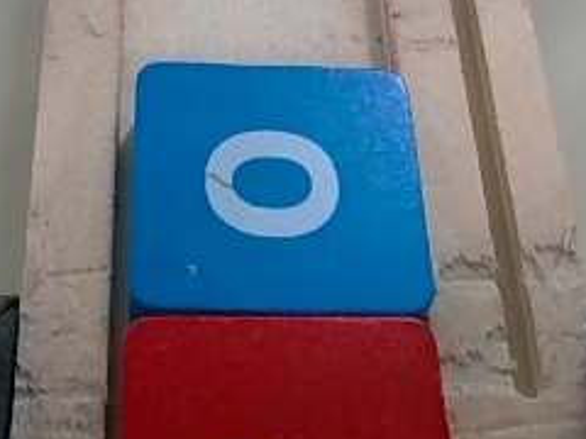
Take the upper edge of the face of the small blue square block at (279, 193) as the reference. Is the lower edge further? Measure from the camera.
no

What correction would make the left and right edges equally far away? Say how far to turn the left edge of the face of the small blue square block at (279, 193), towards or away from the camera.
turn it away from the camera by 6 degrees

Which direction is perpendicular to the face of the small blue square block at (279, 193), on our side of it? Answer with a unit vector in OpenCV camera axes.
[0.10, -0.58, -0.81]

